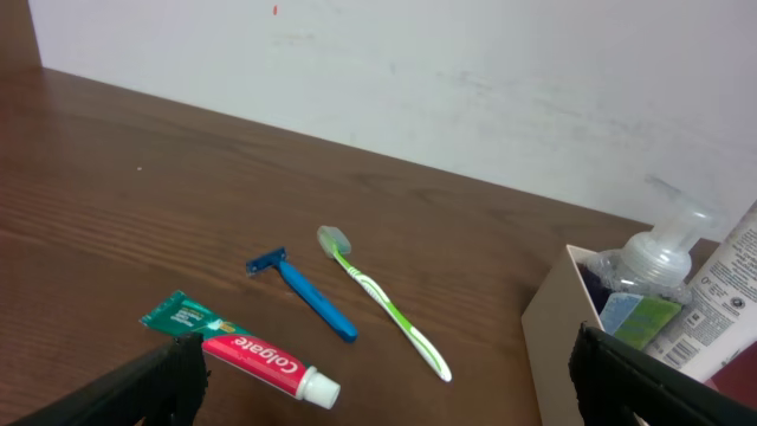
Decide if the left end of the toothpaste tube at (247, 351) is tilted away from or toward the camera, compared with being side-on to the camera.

away from the camera

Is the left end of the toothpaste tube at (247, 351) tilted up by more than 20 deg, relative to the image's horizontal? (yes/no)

yes

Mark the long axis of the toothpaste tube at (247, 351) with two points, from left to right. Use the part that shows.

(156, 299) and (335, 400)

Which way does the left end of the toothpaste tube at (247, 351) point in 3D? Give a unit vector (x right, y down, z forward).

x=-0.89, y=-0.34, z=0.30

